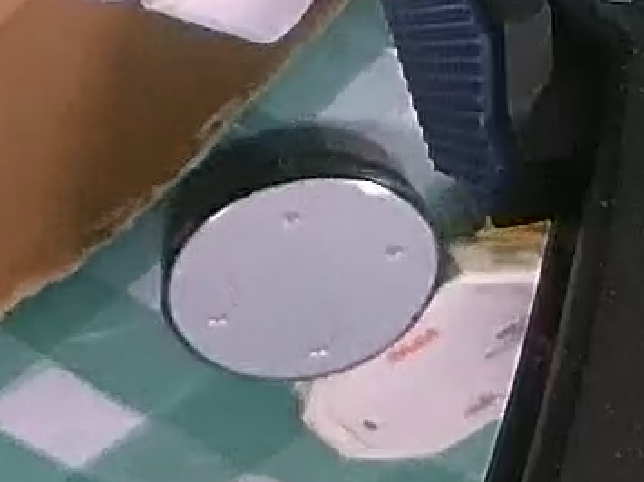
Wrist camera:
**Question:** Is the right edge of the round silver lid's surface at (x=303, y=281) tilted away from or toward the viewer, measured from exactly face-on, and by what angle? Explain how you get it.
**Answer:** Normal (right, down, forward): x=0.18, y=0.54, z=-0.82
Result: 11° away

